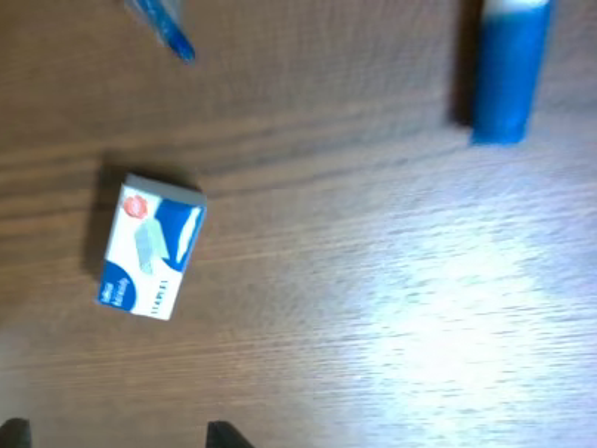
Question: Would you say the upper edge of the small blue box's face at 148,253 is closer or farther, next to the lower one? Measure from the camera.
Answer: Closer

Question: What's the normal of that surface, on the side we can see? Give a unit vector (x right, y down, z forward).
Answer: x=0.16, y=0.41, z=-0.90

